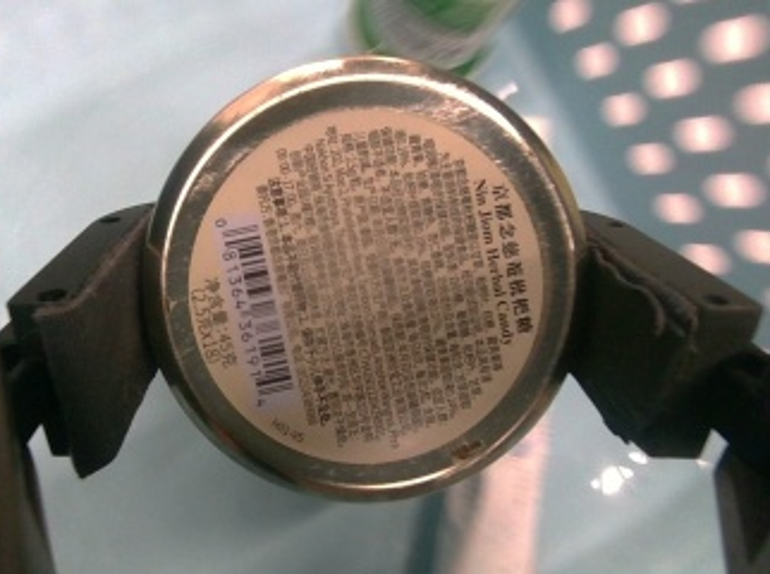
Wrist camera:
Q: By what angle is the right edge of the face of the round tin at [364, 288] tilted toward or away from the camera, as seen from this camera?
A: Away from the camera by 7 degrees
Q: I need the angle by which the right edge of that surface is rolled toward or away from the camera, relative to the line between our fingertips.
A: Away from the camera by 2 degrees
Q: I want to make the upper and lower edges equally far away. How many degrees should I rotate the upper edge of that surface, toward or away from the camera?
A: Turn it away from the camera by 6 degrees
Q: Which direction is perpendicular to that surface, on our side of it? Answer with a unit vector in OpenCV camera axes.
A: x=0.16, y=0.11, z=-0.98
